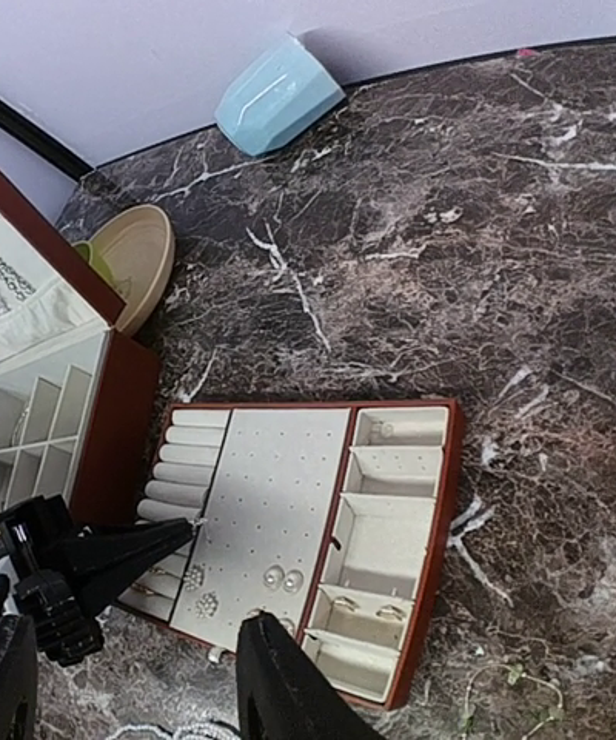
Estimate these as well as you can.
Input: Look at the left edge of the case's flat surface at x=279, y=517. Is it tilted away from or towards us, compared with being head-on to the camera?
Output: Away from us.
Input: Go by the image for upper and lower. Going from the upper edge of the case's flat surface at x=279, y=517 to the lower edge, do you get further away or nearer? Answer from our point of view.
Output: Nearer.
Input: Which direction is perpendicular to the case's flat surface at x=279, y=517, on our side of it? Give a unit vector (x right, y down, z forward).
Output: [-0.49, -0.43, -0.76]
